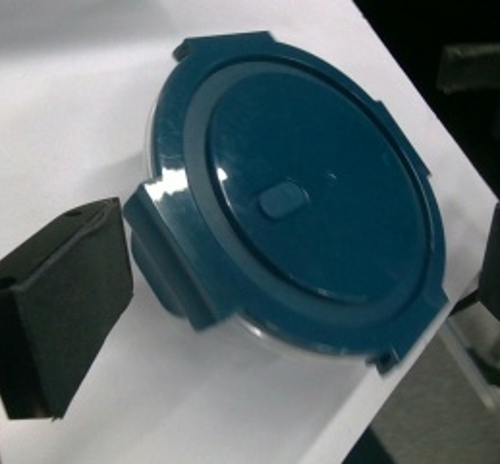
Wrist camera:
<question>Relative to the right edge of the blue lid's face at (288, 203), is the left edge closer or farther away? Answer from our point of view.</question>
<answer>Closer</answer>
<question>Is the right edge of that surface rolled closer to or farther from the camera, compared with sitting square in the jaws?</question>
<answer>Farther</answer>
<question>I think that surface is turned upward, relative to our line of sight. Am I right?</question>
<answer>Yes</answer>
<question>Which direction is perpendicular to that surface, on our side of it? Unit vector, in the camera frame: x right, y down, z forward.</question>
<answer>x=0.47, y=-0.39, z=-0.79</answer>
